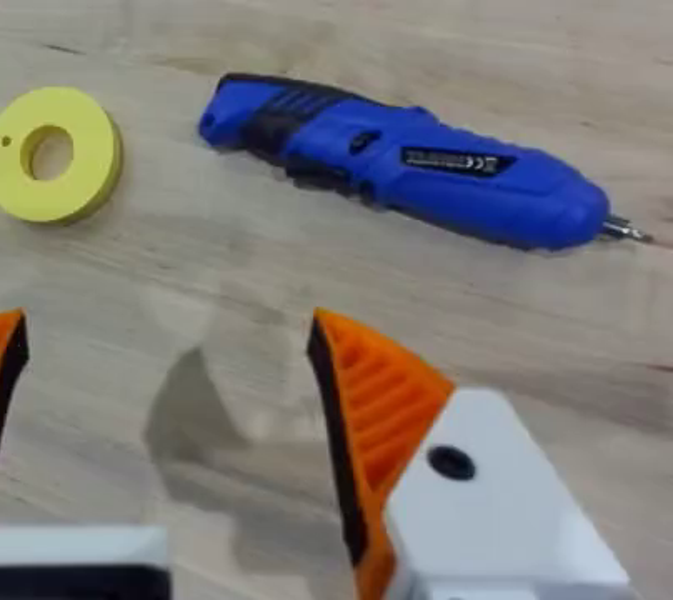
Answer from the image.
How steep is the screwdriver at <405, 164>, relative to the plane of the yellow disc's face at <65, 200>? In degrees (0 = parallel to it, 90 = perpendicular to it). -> 2°
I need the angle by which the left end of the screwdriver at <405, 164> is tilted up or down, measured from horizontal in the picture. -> 18° up
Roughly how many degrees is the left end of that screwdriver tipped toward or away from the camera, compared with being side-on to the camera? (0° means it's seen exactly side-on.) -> 2° away
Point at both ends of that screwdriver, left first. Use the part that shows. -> <207, 100> and <650, 243>
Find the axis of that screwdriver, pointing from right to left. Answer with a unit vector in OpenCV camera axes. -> x=-0.92, y=-0.39, z=0.04
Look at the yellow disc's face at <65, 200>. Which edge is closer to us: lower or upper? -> Lower
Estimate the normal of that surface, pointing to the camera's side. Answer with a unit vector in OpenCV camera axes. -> x=0.05, y=-0.12, z=-0.99
